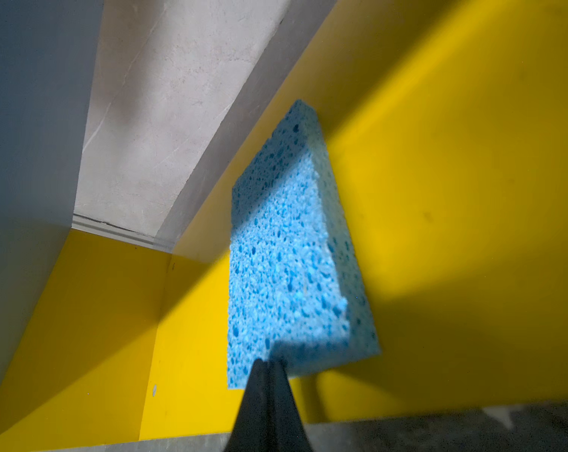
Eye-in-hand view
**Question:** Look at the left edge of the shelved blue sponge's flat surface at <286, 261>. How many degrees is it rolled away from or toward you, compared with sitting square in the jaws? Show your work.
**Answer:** Normal (right, down, forward): x=-0.77, y=-0.28, z=-0.57
Line between the fingertips: x=1.00, y=0.00, z=0.07
Result: 54° away

